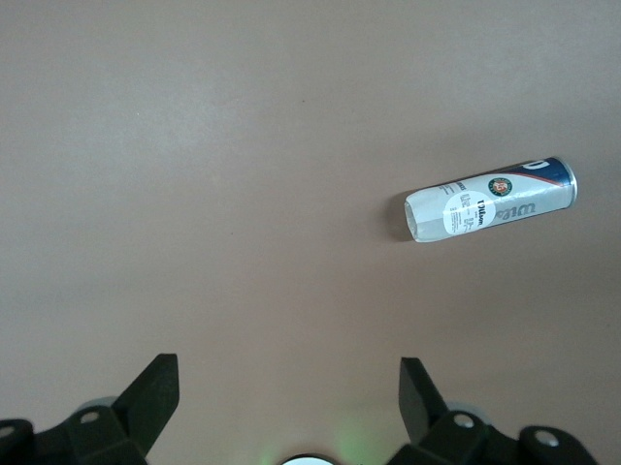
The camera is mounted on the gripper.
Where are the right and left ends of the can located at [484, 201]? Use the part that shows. [576, 179] and [406, 220]
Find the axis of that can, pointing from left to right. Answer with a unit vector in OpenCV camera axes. x=0.97, y=-0.24, z=-0.07
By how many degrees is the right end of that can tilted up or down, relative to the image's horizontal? 14 deg up.
